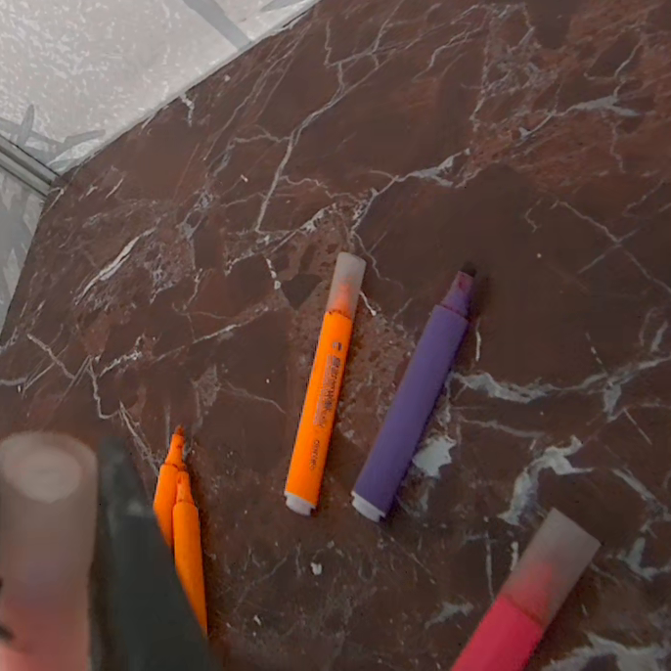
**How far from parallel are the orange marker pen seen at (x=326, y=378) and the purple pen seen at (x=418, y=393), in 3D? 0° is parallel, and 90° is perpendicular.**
16 degrees

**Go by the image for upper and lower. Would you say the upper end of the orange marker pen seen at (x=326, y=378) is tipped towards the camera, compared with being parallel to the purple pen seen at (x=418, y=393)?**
No

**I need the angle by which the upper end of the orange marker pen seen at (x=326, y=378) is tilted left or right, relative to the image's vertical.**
Right by 12 degrees

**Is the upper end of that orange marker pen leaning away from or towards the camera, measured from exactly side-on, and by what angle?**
Away from the camera by 15 degrees

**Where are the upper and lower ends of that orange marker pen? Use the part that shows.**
(x=352, y=254) and (x=297, y=512)

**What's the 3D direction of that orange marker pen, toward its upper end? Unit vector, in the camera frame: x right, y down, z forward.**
[0.26, -0.92, 0.30]

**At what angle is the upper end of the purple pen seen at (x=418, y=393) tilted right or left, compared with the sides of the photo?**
Right by 23 degrees

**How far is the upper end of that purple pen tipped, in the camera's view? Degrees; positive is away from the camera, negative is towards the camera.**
5

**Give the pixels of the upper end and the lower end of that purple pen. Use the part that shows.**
(x=468, y=274) and (x=365, y=517)

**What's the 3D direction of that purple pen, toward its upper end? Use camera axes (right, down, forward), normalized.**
[0.46, -0.88, 0.10]

